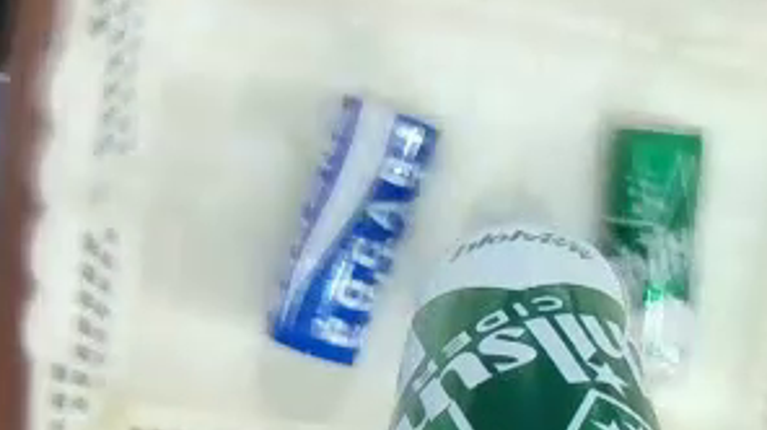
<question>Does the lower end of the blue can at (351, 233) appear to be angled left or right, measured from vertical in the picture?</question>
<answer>left</answer>
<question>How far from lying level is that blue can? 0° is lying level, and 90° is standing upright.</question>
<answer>1°</answer>
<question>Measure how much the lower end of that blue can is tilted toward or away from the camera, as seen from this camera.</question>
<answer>away by 3°</answer>
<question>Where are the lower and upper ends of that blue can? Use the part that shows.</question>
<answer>(309, 357) and (395, 108)</answer>
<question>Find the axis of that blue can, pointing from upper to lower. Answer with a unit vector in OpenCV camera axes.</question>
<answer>x=-0.33, y=0.94, z=0.02</answer>
